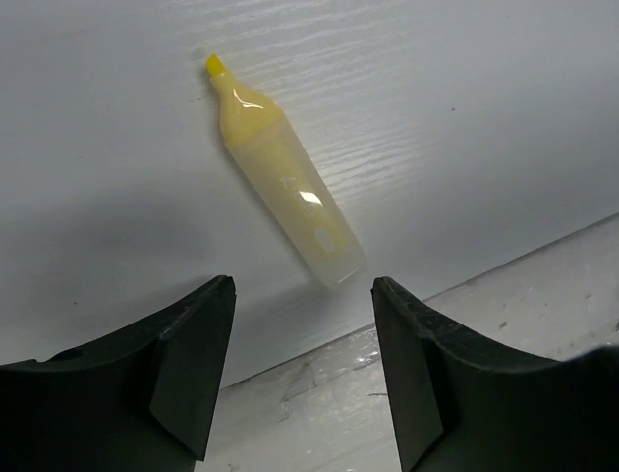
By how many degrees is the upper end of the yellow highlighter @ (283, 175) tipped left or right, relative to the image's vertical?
32 degrees left

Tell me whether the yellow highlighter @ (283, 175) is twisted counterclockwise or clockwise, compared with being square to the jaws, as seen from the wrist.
counterclockwise

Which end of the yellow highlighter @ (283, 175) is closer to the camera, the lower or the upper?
the upper end

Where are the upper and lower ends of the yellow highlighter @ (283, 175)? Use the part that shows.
(208, 56) and (351, 281)

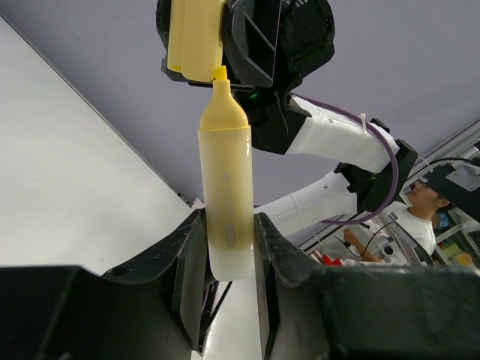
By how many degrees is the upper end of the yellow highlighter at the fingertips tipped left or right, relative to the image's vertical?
3 degrees left

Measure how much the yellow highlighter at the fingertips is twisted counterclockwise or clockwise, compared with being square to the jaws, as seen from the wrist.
2 degrees counterclockwise

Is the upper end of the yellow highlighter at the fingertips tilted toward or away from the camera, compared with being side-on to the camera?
toward the camera

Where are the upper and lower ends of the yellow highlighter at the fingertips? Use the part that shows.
(222, 67) and (232, 280)

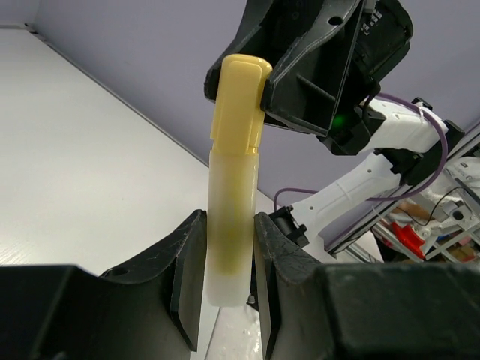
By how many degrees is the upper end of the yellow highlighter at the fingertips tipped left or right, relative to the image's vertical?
4 degrees right

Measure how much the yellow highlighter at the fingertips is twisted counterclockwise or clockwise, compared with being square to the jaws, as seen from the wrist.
6 degrees clockwise

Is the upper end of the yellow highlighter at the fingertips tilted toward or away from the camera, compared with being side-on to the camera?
toward the camera

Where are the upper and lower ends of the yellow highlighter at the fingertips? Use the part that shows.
(242, 55) and (225, 306)

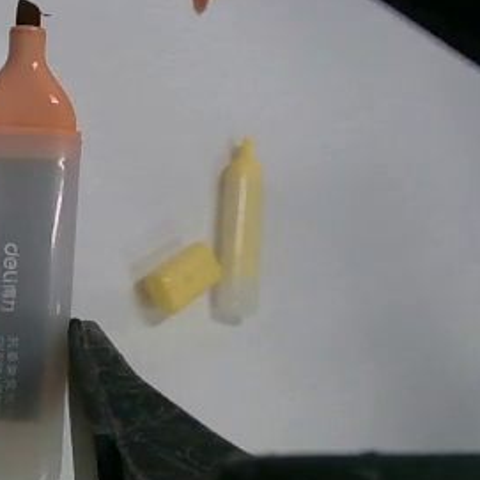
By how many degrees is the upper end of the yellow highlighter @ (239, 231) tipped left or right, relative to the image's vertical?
2 degrees right

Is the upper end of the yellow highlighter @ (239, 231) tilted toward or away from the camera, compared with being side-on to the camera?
away from the camera

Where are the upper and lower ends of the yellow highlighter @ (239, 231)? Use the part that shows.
(243, 138) and (236, 323)

